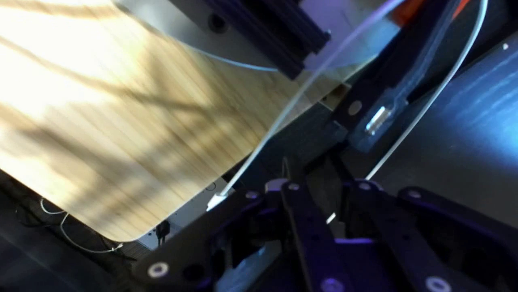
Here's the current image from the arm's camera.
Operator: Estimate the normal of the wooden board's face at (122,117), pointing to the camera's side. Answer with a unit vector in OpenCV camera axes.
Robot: x=0.17, y=0.43, z=-0.89
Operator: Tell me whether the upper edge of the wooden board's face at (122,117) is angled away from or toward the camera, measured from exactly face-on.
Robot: toward
